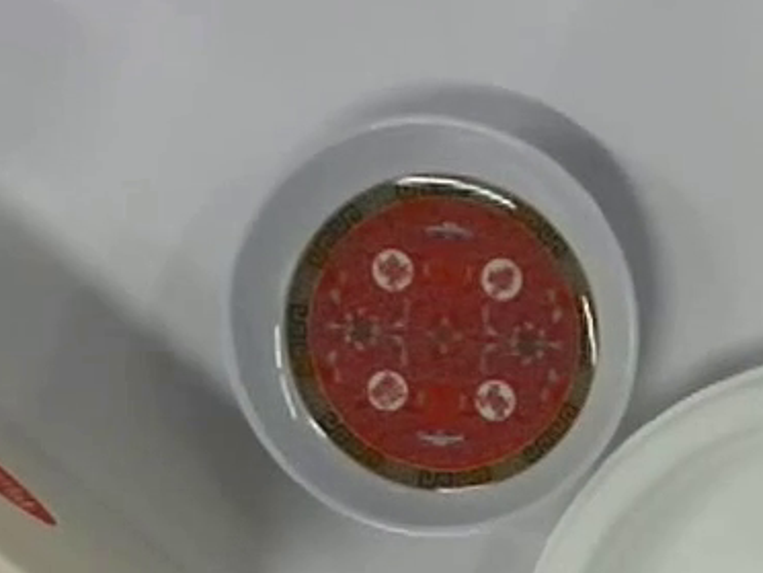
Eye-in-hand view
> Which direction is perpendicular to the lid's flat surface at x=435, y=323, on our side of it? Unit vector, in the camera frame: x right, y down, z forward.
[-0.21, -0.10, -0.97]
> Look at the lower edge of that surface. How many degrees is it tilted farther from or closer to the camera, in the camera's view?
Closer by 4 degrees
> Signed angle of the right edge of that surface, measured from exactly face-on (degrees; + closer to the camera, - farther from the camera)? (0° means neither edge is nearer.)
10
